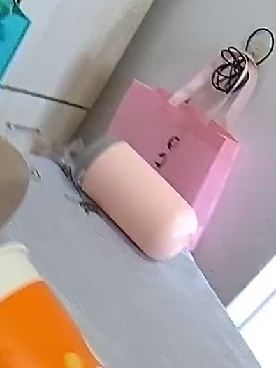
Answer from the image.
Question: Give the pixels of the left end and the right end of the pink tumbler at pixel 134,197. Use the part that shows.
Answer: 79,146 and 186,251

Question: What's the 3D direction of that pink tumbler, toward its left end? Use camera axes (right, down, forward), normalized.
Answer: [-0.70, -0.66, 0.25]

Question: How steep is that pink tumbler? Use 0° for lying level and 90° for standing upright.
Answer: 1°

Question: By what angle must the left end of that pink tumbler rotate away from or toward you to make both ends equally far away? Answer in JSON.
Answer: {"turn": "toward", "degrees": 14}

